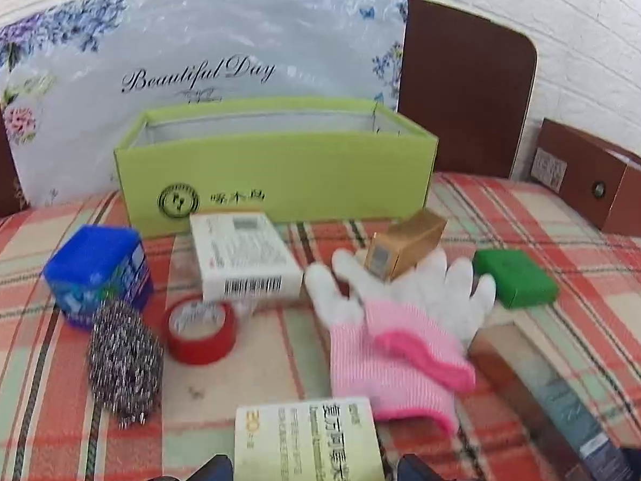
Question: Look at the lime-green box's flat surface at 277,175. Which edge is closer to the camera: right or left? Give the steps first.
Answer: Normal (right, down, forward): (0.23, 0.54, -0.81)
Result: left

